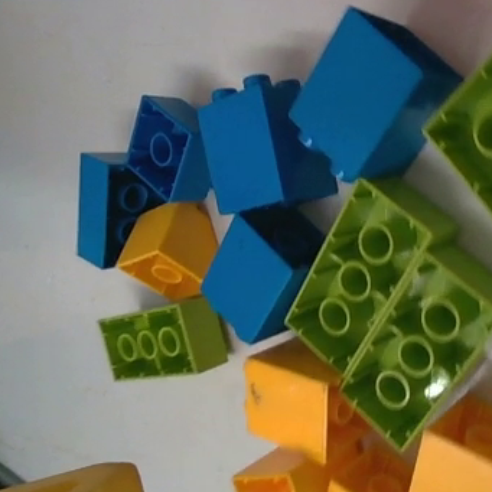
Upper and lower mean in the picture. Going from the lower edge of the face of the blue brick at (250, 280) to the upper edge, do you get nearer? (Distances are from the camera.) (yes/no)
Yes.
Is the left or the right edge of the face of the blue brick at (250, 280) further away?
Left.
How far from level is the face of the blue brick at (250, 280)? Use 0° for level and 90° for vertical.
0 degrees.
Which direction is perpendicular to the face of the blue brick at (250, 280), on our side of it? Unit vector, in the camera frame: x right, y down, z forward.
x=-0.70, y=0.15, z=-0.70
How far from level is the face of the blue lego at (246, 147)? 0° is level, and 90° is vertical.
0 degrees.
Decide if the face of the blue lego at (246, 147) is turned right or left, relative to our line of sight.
Left.
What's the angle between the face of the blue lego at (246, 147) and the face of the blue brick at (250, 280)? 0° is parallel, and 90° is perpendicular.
0 degrees.
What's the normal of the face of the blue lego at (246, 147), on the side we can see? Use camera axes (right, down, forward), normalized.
x=-0.70, y=0.14, z=-0.70
